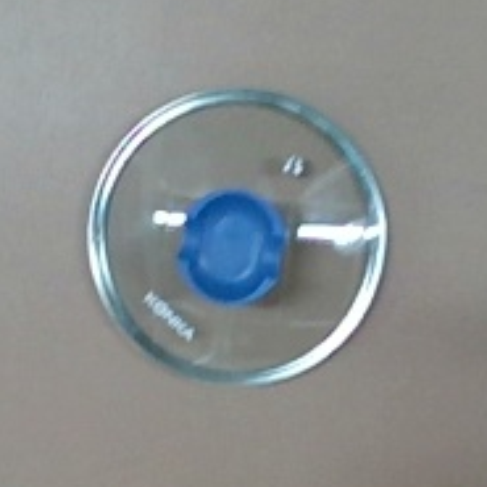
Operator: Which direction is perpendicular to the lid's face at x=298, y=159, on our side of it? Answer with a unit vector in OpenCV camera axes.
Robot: (-0.04, 0.05, -1.00)
